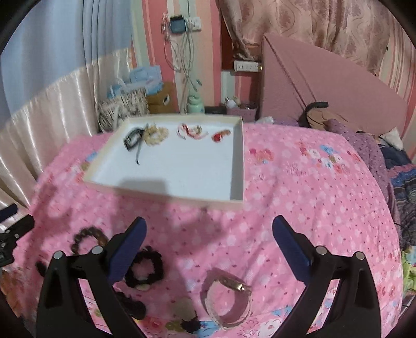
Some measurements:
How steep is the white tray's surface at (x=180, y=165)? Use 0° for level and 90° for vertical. 1°
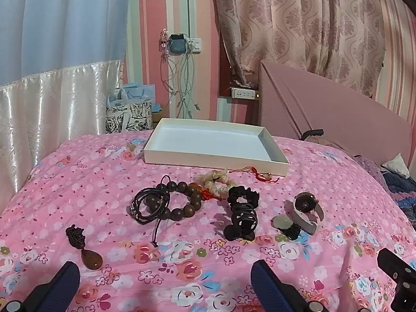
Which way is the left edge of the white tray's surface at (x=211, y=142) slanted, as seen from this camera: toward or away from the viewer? toward
